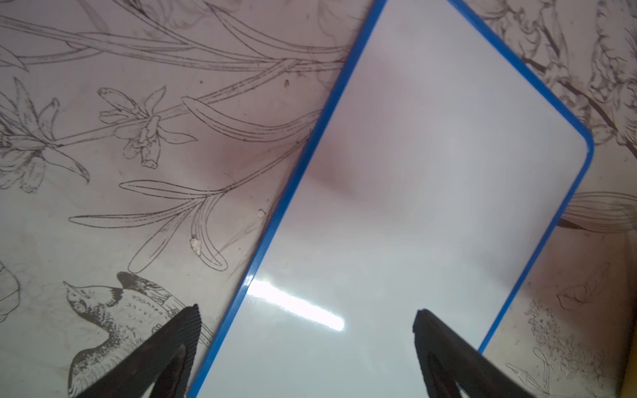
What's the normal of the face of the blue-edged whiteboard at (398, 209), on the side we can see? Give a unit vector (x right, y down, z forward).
x=0.25, y=0.19, z=-0.95

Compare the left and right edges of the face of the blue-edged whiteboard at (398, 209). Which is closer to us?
left

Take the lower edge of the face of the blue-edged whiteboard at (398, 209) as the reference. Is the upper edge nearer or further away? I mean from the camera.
nearer

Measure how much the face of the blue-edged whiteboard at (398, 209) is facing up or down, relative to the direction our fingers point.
16° up

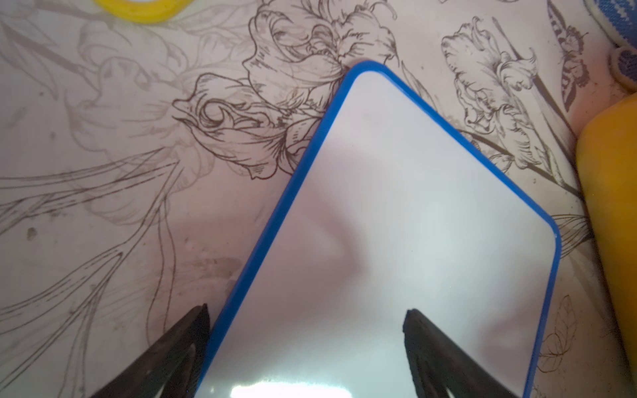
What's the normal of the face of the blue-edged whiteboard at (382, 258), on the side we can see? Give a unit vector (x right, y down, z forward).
x=0.36, y=-0.04, z=-0.93

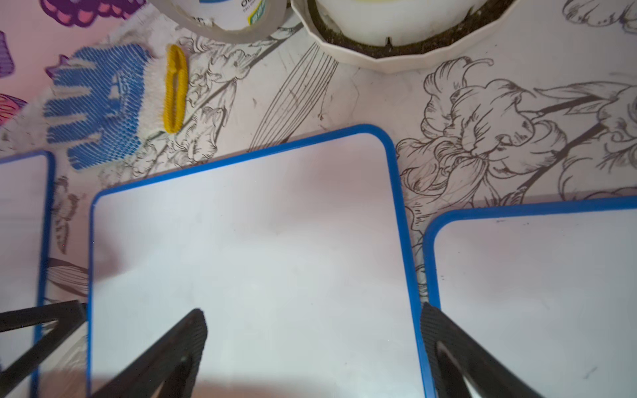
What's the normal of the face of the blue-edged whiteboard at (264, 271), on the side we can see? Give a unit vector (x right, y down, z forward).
x=-0.29, y=-0.09, z=-0.95

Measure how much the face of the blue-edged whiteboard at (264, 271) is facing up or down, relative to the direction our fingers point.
32° up

